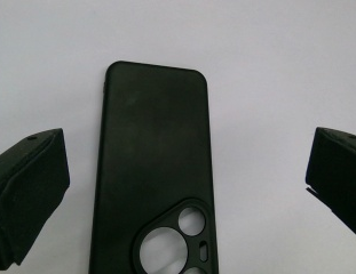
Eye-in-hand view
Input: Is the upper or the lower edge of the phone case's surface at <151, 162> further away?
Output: upper
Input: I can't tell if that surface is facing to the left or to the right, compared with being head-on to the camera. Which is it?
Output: right
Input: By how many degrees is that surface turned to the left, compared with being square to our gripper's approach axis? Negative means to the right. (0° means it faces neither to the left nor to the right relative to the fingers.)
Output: -17
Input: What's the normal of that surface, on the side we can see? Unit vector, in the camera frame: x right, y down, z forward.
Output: (0.25, -0.32, -0.91)
